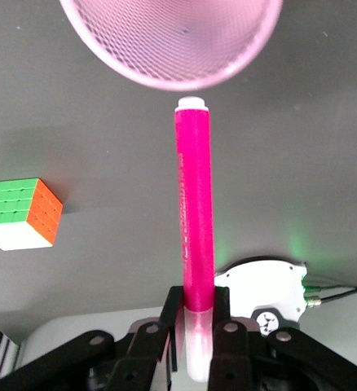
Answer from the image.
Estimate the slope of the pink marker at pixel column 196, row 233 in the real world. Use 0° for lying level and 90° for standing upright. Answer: 41°
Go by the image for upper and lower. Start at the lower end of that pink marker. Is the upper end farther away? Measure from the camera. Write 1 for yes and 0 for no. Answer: 0
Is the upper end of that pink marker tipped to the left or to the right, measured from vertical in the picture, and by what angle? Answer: 2° left
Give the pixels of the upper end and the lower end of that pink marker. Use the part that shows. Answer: column 193, row 97 and column 201, row 381
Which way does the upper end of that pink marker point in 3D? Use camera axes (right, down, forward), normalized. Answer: (-0.04, -0.97, -0.24)
